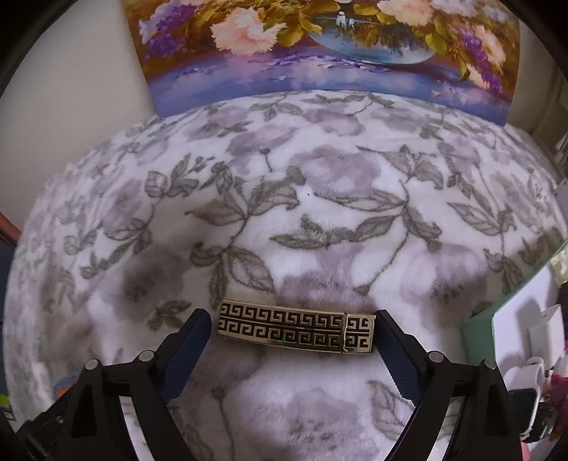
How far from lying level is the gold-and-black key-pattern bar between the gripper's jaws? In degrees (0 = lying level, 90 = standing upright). 0°.
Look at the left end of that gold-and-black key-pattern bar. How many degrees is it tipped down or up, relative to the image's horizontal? 8° up.
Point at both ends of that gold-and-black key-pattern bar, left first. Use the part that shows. 219,316 and 373,336
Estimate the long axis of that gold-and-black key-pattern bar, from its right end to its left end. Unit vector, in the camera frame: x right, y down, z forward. (-0.98, -0.08, 0.18)
